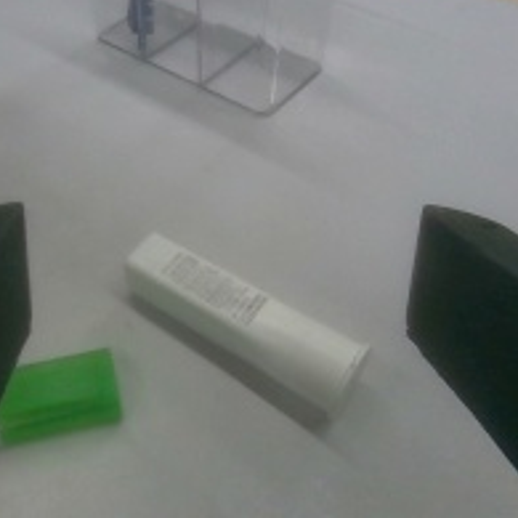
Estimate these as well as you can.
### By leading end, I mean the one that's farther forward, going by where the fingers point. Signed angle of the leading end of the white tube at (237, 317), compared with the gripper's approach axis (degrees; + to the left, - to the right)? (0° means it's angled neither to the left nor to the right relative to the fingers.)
53

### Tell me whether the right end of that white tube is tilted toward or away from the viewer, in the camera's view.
toward the viewer

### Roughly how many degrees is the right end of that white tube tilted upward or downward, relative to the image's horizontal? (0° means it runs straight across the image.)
downward by 30 deg

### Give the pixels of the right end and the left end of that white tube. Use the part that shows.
(353, 383) and (130, 256)

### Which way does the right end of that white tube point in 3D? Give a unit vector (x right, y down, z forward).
[0.84, 0.42, -0.33]

